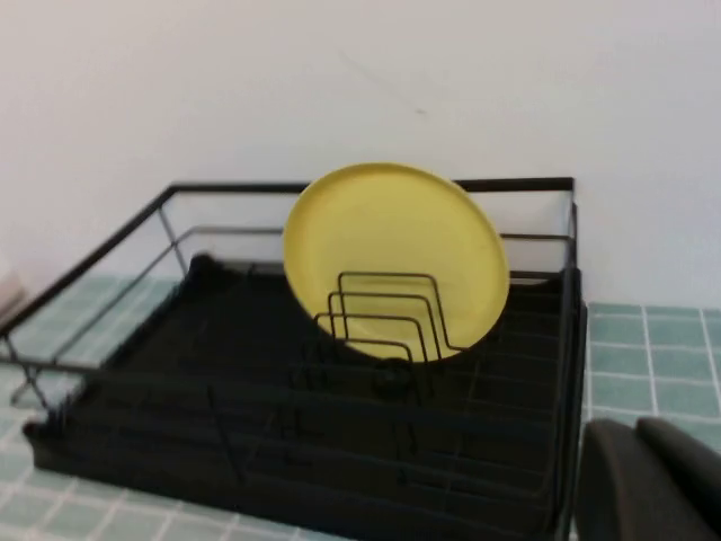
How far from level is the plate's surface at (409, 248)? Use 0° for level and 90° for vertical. 76°
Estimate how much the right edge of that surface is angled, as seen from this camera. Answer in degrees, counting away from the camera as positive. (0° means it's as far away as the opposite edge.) -18
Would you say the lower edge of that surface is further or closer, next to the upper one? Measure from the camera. Further
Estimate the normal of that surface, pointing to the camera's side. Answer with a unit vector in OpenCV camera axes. (-0.37, 0.29, -0.88)
